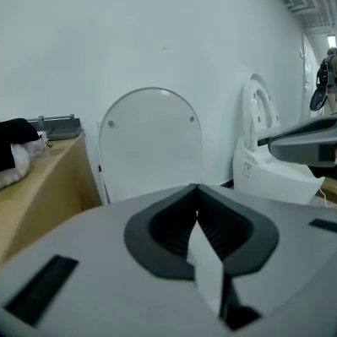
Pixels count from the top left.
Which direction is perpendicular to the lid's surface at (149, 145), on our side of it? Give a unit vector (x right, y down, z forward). (0.36, 0.36, -0.86)
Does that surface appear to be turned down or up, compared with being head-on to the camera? down
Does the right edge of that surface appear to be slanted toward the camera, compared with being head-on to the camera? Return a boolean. false
